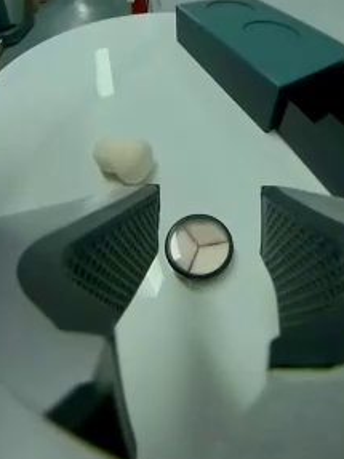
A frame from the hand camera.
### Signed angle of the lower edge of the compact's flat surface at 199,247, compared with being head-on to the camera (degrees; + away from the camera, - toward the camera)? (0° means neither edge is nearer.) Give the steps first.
Normal (right, down, forward): (-0.04, -0.27, -0.96)
Result: -12

